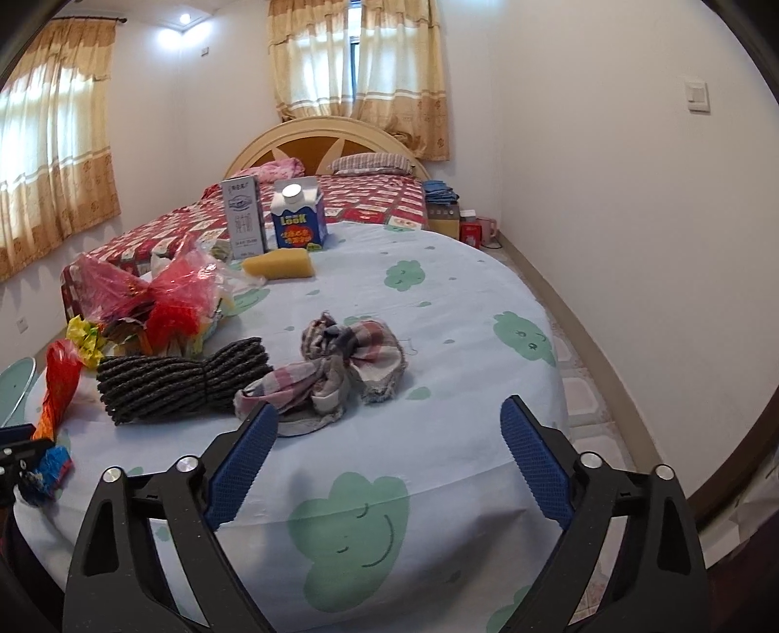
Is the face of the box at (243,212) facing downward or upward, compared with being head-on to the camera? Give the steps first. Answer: Normal (right, down, forward): [0.20, 0.49, -0.85]
Result: Downward
